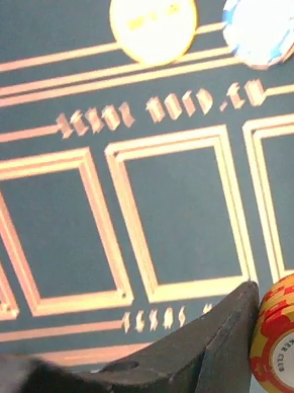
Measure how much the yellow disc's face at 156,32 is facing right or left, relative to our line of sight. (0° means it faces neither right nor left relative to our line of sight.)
Left by 25°

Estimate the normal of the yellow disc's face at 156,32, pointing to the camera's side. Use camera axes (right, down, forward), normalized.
[-0.44, 0.21, -0.87]

